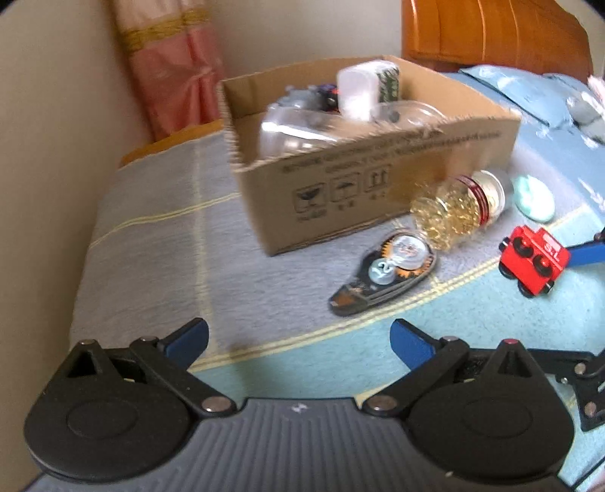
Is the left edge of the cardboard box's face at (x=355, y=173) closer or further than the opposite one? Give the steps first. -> Normal (right, down, forward): x=0.32, y=0.69, z=-0.64
Result: Closer.
